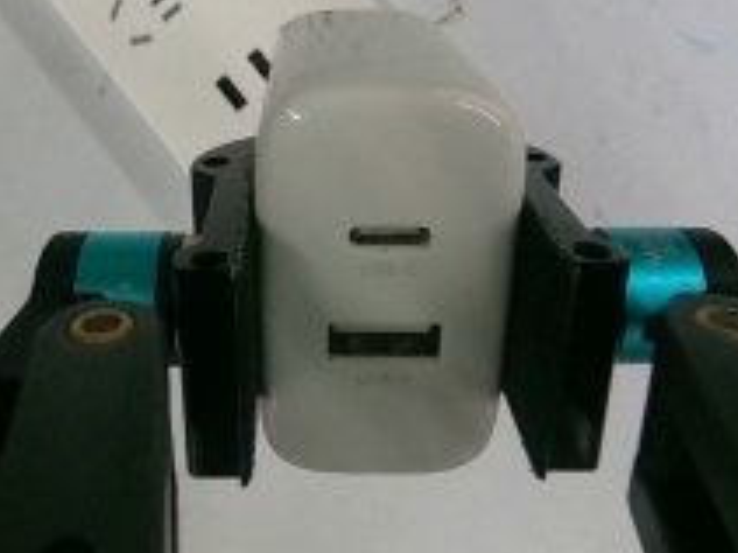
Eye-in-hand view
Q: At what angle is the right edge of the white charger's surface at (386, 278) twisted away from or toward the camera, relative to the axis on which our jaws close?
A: toward by 1°
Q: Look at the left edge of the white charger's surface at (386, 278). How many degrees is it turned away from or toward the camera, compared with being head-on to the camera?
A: toward by 7°
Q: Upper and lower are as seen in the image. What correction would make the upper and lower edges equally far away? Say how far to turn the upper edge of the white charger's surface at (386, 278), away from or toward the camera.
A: turn it away from the camera by 26°
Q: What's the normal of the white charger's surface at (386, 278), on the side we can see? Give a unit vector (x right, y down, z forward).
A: (0.09, 0.43, -0.90)
